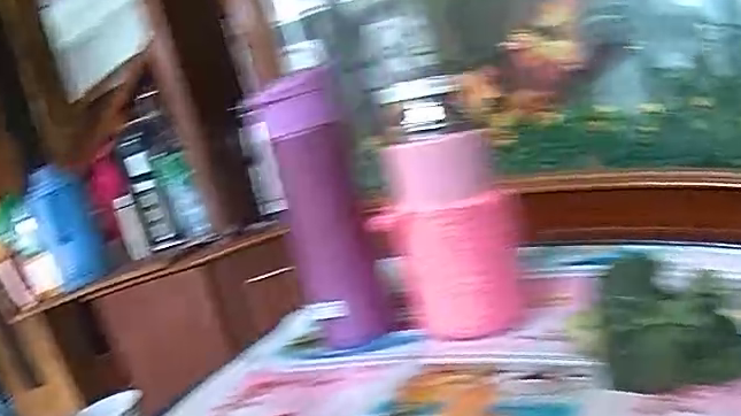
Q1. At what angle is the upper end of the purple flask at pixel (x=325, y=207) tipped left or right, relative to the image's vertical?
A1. 15 deg left

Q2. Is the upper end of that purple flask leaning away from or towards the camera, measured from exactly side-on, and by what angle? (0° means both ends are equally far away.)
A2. 6 deg towards

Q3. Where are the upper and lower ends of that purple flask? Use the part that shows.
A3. (x=290, y=72) and (x=361, y=344)

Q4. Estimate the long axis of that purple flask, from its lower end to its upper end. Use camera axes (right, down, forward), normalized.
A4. x=-0.23, y=-0.97, z=-0.12

